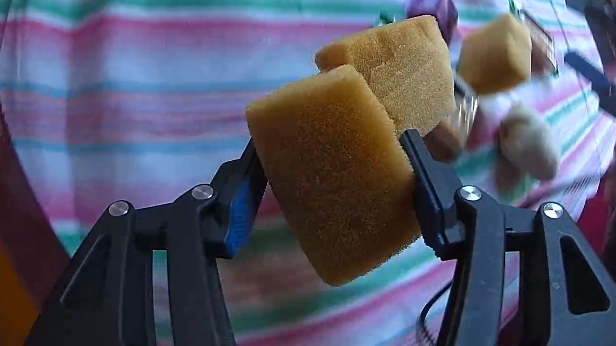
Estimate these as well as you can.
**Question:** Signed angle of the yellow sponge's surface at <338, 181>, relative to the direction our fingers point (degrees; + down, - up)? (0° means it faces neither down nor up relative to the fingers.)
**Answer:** -26

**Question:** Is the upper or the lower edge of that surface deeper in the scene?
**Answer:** lower

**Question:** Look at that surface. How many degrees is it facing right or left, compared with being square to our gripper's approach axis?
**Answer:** right by 4°

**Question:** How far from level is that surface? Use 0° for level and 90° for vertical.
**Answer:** 25°

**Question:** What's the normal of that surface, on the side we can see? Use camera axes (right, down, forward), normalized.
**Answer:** x=-0.02, y=0.21, z=-0.98

